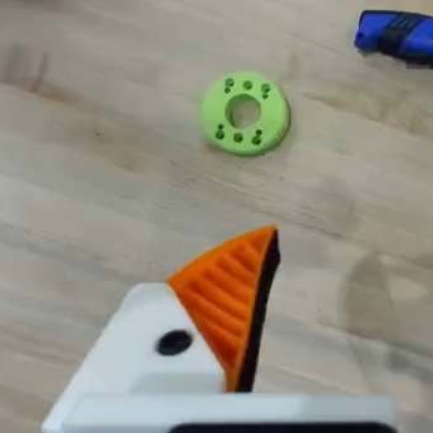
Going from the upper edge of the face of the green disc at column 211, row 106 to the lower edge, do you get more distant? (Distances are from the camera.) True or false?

False.

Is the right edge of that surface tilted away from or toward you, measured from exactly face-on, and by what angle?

Toward me by 19 degrees.

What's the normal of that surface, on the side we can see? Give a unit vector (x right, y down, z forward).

x=-0.32, y=-0.11, z=-0.94

